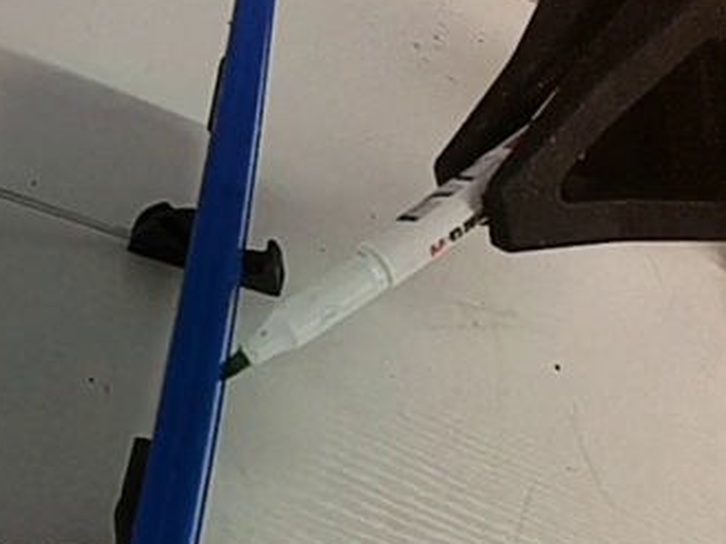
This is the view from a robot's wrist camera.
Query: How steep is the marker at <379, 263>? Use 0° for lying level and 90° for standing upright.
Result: 21 degrees
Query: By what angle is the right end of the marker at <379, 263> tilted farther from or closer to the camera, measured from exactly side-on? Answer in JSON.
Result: {"direction": "farther", "degrees": 21}
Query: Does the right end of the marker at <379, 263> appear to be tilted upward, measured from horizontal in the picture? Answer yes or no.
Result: yes
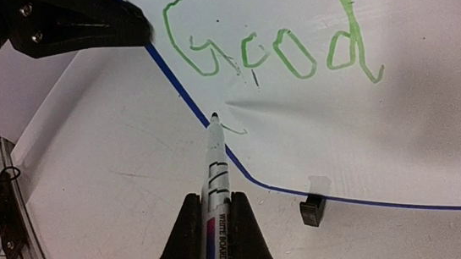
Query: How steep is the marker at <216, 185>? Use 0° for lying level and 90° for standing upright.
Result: 30 degrees
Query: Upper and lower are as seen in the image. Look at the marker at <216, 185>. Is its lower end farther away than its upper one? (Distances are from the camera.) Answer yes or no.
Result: no
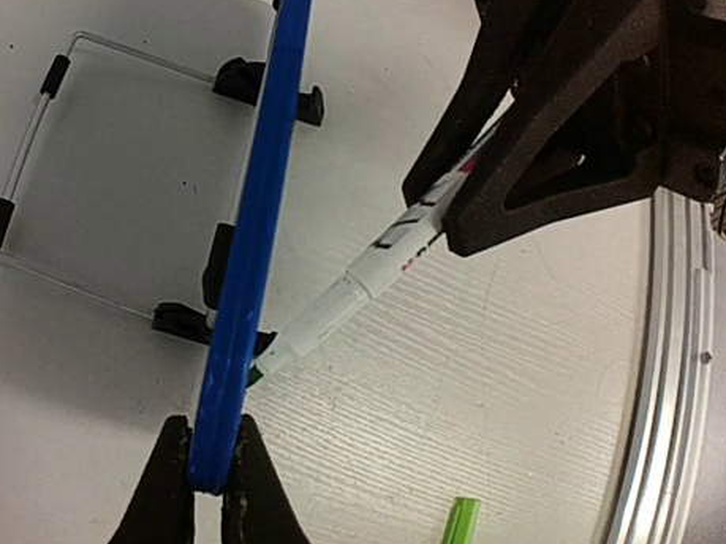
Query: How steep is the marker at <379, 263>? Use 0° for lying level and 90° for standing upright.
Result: 19 degrees
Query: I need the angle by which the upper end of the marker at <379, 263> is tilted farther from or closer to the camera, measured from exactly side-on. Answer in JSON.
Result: {"direction": "farther", "degrees": 12}
